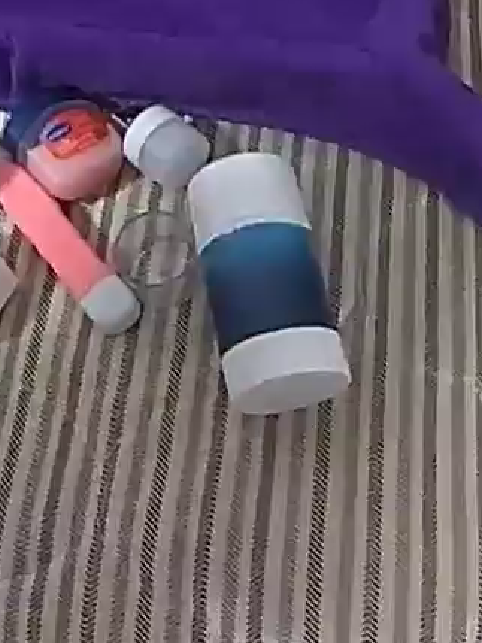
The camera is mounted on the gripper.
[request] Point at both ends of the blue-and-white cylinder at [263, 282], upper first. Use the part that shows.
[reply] [231, 154] and [297, 410]
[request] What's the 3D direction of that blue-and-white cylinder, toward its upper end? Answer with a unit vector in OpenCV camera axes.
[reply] x=-0.21, y=-0.90, z=0.38
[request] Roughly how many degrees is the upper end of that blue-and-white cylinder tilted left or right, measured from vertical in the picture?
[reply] left by 14°
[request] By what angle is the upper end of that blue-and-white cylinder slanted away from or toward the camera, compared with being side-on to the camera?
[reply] away from the camera by 25°
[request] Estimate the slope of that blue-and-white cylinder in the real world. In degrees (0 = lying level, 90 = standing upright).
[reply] 0°
